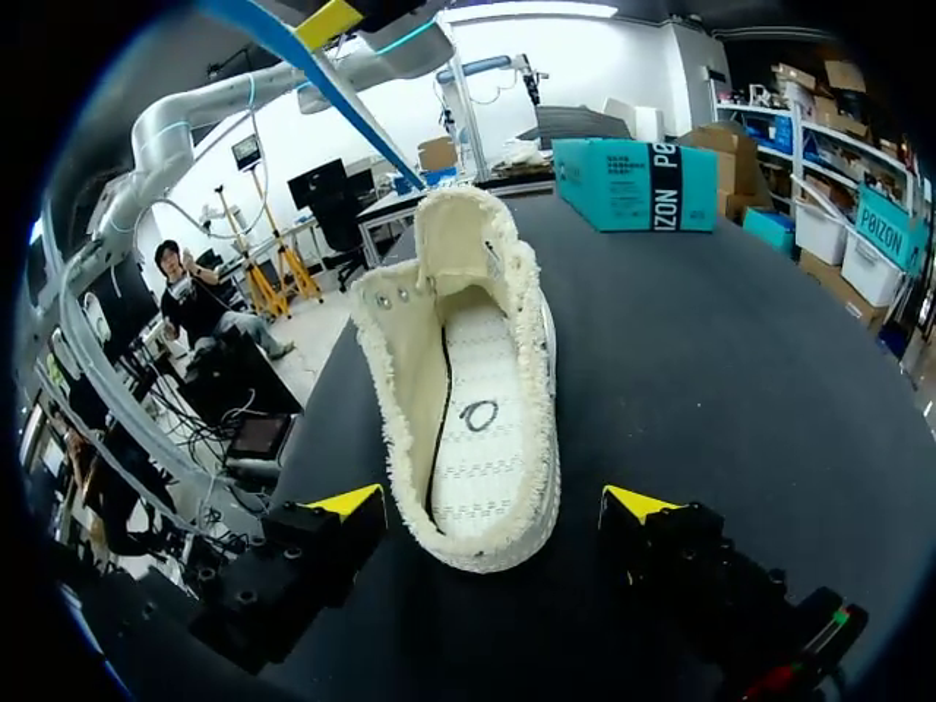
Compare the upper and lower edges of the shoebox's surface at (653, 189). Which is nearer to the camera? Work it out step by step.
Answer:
Normal (right, down, forward): [-0.07, 0.63, -0.77]
Result: The upper edge.
